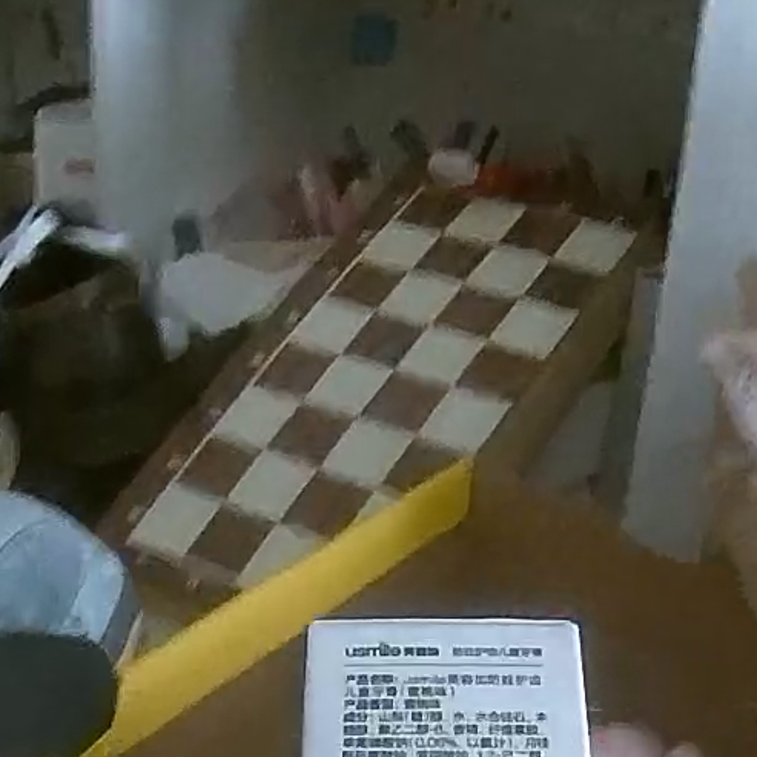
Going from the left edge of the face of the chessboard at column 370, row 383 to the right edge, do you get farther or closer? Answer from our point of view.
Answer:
Closer.
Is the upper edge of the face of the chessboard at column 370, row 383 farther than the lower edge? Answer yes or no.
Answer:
Yes.
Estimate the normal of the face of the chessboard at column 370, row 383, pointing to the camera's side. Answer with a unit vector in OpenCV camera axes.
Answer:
[-0.24, -0.67, -0.70]
